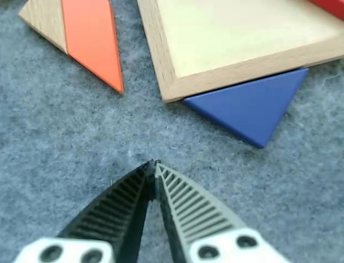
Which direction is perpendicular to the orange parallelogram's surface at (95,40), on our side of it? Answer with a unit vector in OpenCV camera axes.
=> [0.00, -0.03, -1.00]
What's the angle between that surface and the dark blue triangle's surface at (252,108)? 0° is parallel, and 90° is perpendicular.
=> 3°.
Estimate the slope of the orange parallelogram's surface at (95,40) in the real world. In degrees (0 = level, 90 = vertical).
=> 1°.
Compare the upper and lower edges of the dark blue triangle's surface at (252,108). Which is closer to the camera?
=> Lower.
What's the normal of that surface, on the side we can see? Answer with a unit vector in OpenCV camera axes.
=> [-0.02, -0.08, -1.00]
